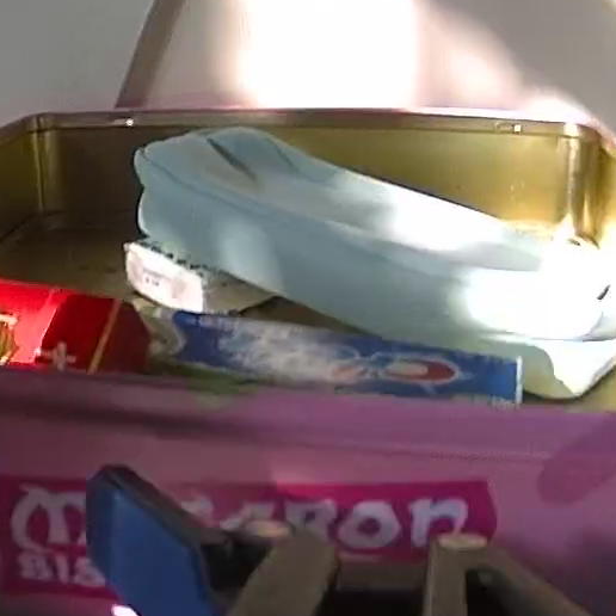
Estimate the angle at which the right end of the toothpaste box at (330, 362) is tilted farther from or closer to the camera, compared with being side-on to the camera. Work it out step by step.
Ends: right (522, 384); left (136, 339)
Axis, left to right (right, down, forward): (0.99, 0.10, -0.09)
Result: Closer to the camera by 3°.
